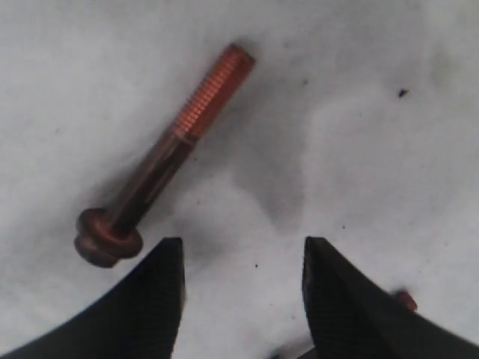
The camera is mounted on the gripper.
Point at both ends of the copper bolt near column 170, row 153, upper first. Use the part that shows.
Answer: column 244, row 50 and column 90, row 262
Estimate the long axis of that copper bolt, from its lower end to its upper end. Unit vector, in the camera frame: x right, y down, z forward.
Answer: [0.60, -0.78, -0.19]
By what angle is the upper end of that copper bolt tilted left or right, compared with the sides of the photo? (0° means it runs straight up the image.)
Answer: Right by 36 deg.
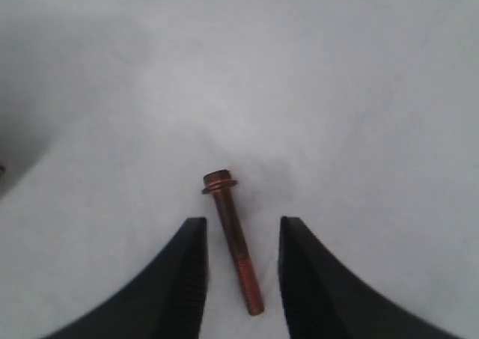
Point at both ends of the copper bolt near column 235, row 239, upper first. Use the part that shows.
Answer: column 215, row 171 and column 258, row 314
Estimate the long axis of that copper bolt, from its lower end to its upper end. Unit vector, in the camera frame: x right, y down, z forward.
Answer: [-0.30, -0.95, 0.01]
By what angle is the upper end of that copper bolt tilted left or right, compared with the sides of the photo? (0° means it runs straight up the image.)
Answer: Left by 17 deg.
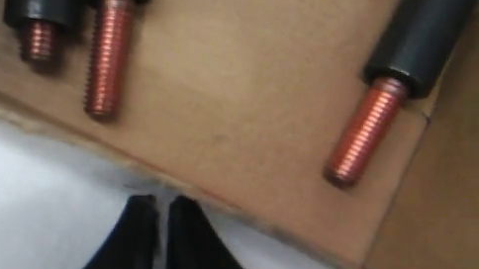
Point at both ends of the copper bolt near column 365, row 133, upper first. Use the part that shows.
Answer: column 396, row 79 and column 335, row 185
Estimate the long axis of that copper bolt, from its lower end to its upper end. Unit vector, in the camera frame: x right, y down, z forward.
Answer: [0.51, -0.86, 0.10]
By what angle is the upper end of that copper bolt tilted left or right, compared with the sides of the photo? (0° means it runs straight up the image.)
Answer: Right by 30 deg.
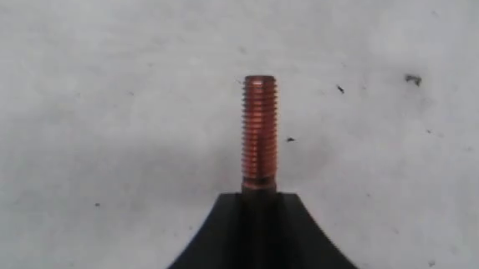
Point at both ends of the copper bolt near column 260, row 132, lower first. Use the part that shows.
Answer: column 258, row 190 and column 262, row 75
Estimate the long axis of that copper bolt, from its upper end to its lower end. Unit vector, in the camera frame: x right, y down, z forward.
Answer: [-0.03, 1.00, 0.06]
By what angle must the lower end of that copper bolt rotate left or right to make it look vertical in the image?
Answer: Turn it right by 2 deg.
